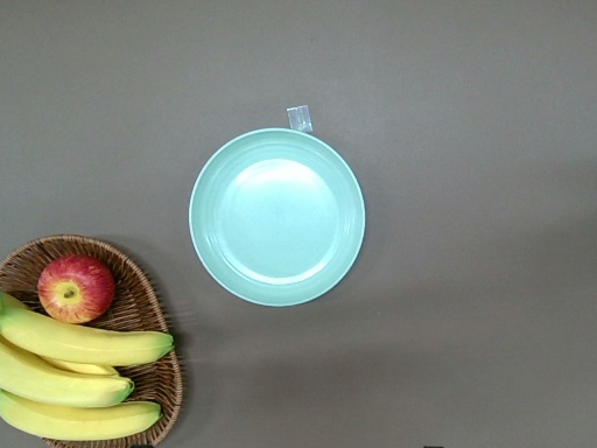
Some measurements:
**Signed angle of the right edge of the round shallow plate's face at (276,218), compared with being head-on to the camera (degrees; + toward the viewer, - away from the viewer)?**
5

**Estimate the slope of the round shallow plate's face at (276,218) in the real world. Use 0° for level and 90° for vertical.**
1°

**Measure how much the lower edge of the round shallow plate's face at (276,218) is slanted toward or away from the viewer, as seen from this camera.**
away by 2°

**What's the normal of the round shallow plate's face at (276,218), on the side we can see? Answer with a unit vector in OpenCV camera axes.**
x=-0.04, y=0.04, z=-1.00

